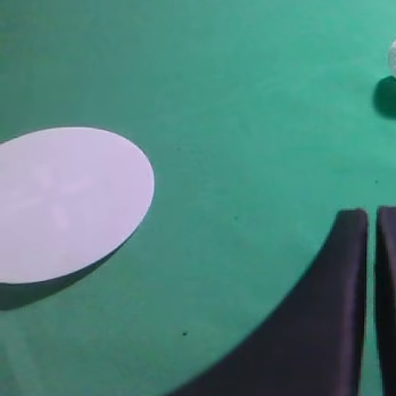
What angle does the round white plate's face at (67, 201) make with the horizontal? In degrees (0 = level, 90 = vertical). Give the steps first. Normal (right, down, forward): (-0.14, -0.61, -0.78)
Up: (-0.23, -0.62, -0.75)
Result: 5°.
